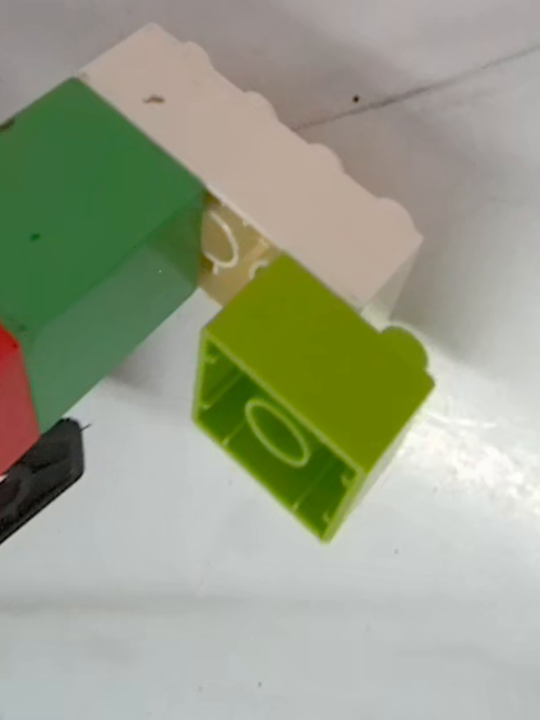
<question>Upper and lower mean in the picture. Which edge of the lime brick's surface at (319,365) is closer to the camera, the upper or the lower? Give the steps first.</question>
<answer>Normal (right, down, forward): x=0.10, y=-0.36, z=-0.93
Result: the lower edge</answer>
